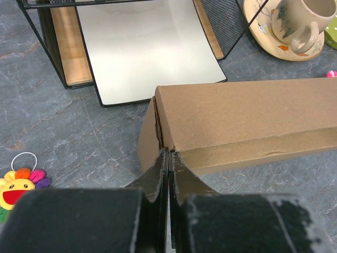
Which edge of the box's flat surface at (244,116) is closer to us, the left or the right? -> The left edge
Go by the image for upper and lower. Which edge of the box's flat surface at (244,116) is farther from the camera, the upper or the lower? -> The upper edge
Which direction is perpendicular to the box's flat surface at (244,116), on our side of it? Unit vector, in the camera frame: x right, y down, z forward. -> [0.18, -0.50, -0.85]
